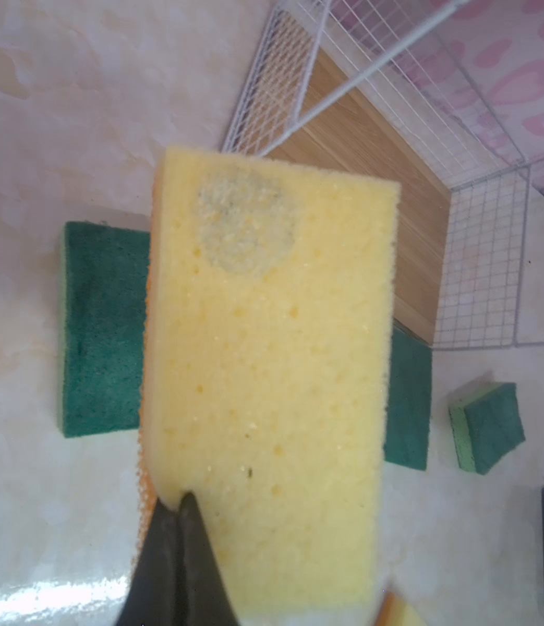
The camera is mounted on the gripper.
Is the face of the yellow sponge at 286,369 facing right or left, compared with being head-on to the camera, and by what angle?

right by 30°

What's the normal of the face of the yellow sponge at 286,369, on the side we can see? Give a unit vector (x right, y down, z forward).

(0.46, 0.02, -0.89)

